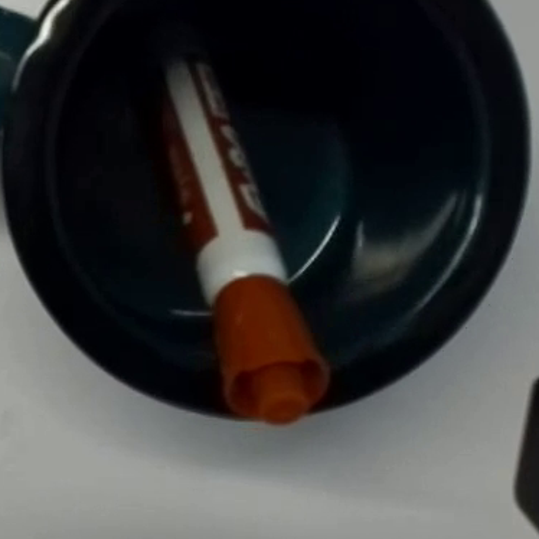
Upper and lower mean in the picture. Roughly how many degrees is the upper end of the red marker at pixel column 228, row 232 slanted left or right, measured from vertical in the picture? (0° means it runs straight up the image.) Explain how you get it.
Ends: upper column 169, row 41; lower column 287, row 423
Result: 17° left

